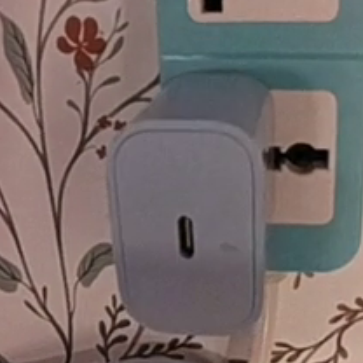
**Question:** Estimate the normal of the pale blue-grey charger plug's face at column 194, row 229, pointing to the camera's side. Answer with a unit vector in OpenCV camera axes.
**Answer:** (-0.18, 0.38, -0.91)

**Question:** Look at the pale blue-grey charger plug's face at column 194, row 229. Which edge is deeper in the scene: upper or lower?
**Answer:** the lower edge

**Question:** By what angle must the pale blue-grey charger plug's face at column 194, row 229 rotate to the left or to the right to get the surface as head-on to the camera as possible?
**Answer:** turn it 10° to the right

